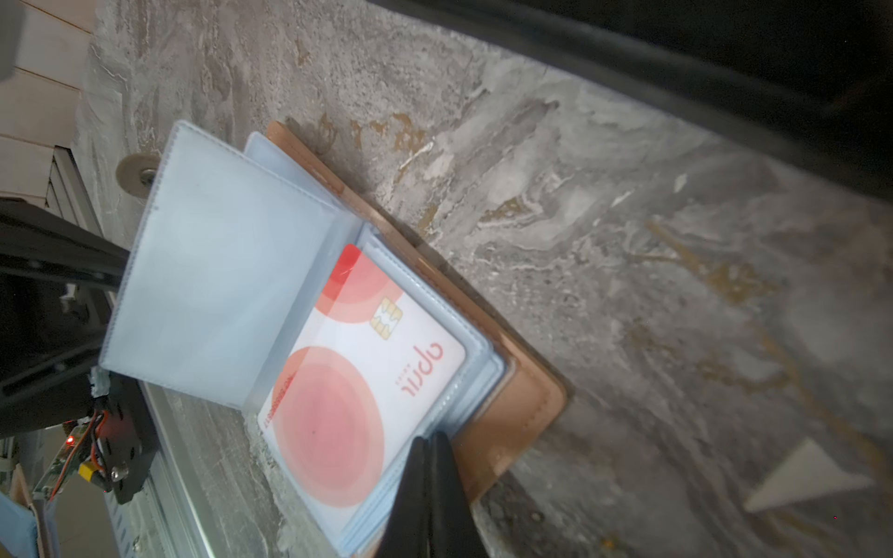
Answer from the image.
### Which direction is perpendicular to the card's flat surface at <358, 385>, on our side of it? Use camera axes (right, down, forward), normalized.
x=-0.44, y=0.00, z=-0.90

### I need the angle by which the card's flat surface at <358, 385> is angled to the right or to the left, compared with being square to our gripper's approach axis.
To the left by 32°.

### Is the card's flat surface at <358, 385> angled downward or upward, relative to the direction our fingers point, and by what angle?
Upward by 27°.

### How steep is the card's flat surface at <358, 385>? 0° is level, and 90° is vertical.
2°.

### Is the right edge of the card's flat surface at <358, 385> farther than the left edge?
No.

